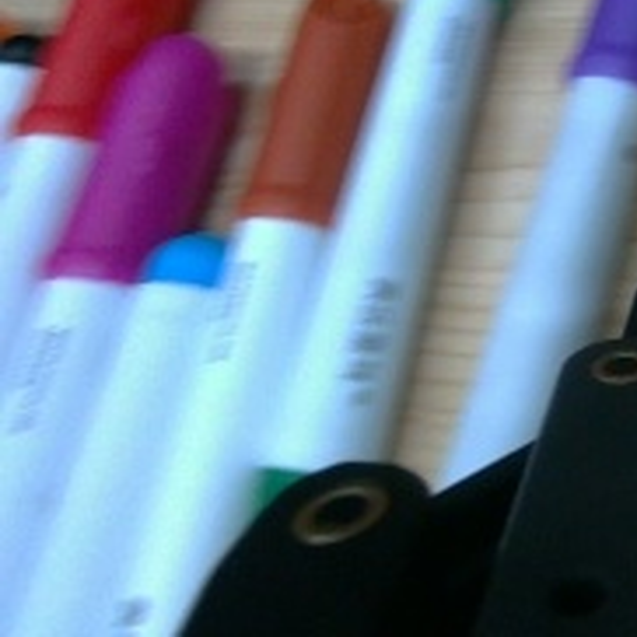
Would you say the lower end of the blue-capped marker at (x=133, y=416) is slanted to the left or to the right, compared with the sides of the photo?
Left.

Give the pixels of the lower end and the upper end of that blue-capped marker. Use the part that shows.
(x=60, y=634) and (x=191, y=233)

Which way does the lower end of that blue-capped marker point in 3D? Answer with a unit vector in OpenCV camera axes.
[-0.18, 0.96, -0.20]

